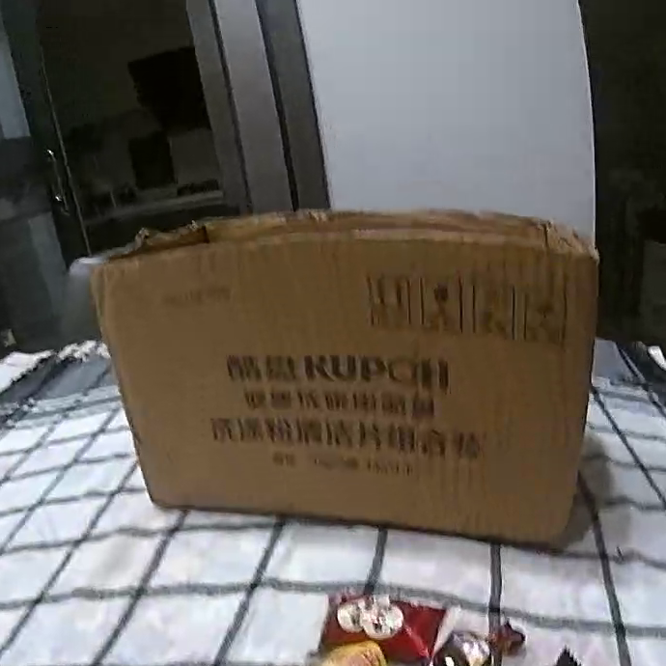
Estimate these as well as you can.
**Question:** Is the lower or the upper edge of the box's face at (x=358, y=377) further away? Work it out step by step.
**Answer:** Normal (right, down, forward): x=-0.24, y=0.31, z=-0.92
Result: lower

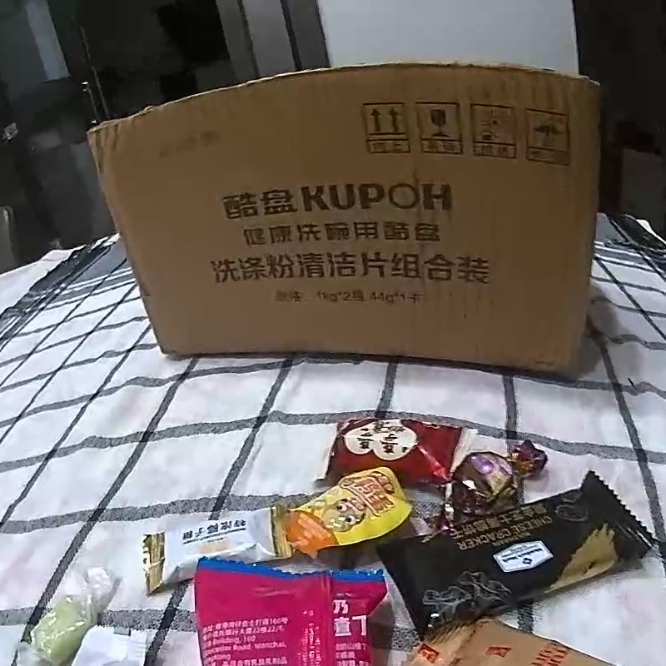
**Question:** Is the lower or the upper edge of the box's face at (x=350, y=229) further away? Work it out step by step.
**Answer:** Normal (right, down, forward): x=-0.25, y=0.49, z=-0.83
Result: lower

